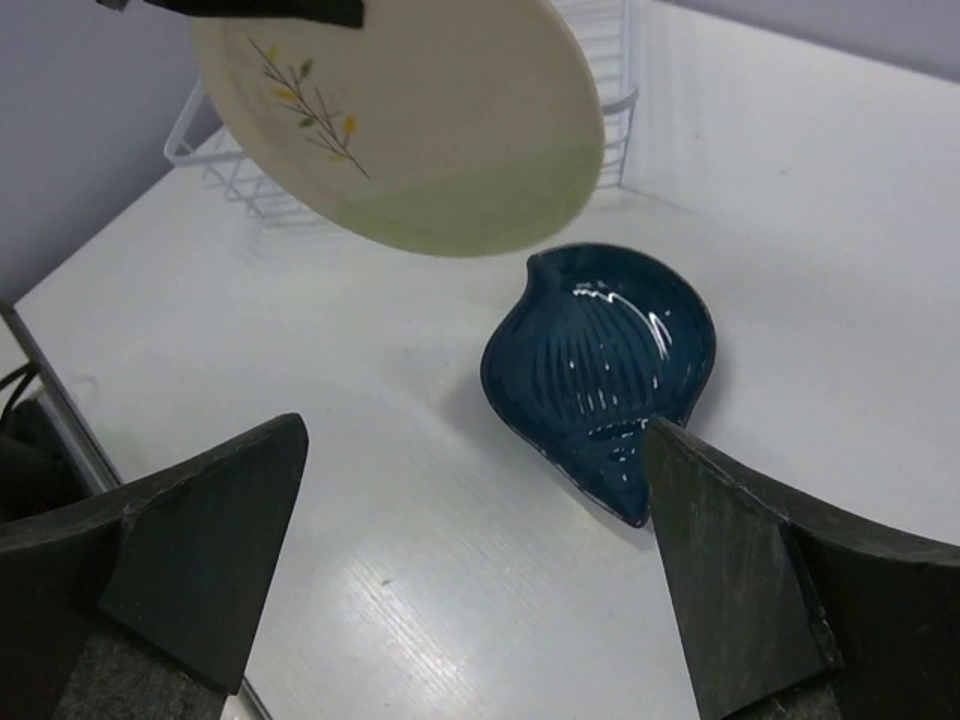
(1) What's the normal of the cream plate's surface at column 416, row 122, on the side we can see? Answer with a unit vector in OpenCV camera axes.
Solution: [-0.20, 0.84, -0.50]
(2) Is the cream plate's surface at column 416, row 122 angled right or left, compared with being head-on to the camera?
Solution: left
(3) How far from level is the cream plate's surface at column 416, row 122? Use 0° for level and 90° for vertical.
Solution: 85 deg
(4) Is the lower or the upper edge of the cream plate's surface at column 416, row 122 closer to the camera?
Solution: upper
